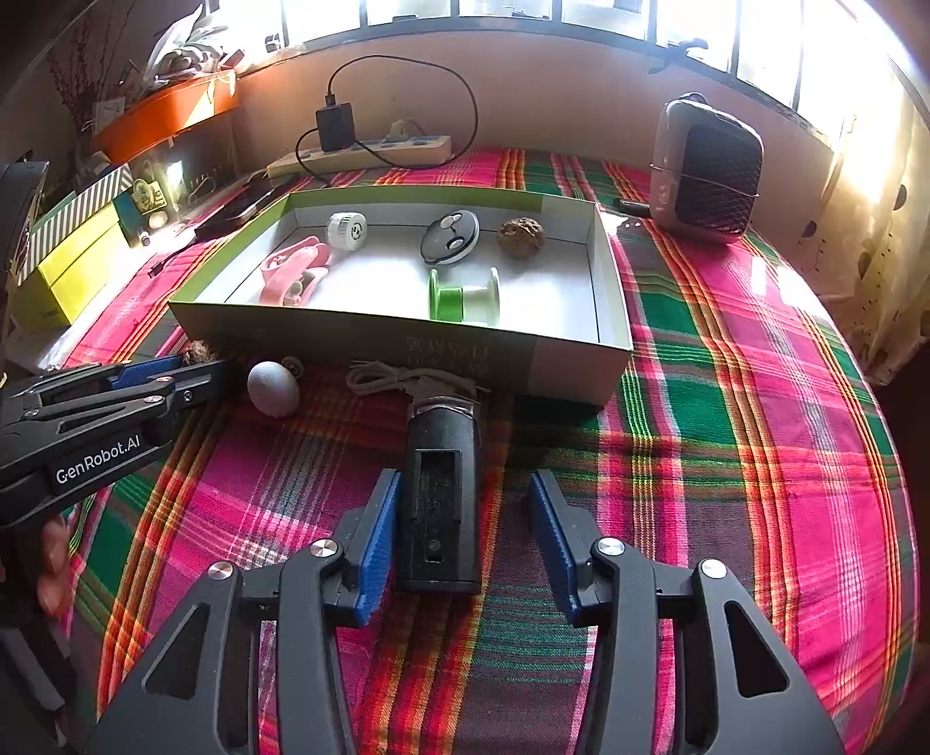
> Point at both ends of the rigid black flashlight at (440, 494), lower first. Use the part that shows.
(435, 592) and (445, 395)
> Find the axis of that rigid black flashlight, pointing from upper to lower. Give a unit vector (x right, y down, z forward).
x=-0.01, y=0.76, z=-0.65
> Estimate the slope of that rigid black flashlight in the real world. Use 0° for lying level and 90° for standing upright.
0°
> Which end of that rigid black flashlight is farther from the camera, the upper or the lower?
upper
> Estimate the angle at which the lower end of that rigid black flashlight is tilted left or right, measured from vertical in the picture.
3° left
